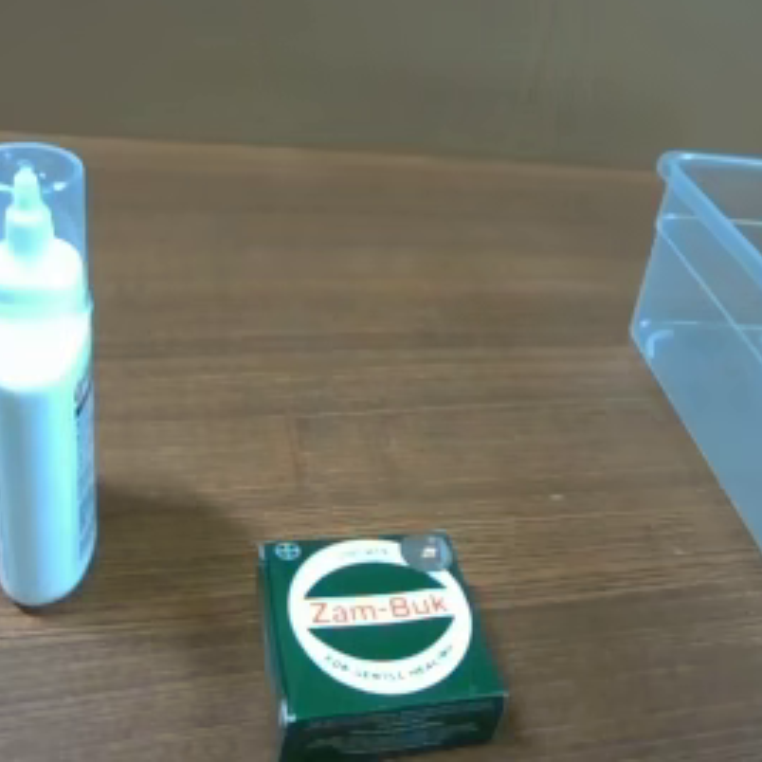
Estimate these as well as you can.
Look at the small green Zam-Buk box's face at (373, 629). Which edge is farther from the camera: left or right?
Right

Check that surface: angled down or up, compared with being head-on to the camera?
Up

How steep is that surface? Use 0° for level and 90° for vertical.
1°

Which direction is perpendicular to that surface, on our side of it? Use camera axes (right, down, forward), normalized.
(0.16, -0.77, -0.62)

